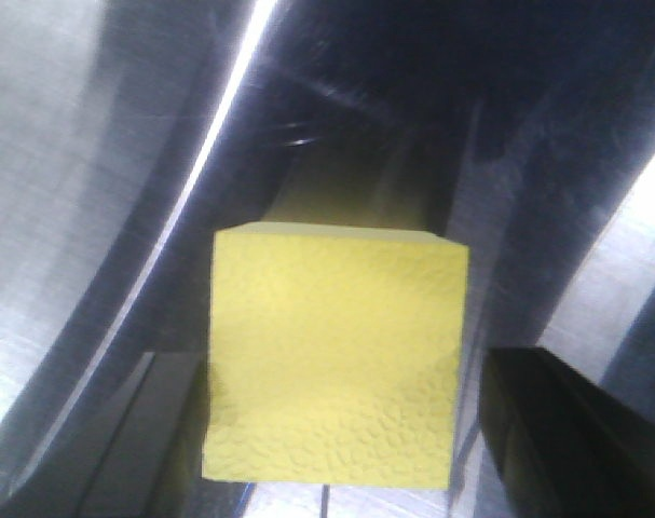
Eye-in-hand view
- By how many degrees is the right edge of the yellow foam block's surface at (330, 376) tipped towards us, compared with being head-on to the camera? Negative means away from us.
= -4
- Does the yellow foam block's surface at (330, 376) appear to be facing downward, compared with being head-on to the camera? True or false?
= true
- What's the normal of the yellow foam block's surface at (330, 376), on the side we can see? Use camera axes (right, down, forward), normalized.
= x=0.06, y=0.16, z=-0.99
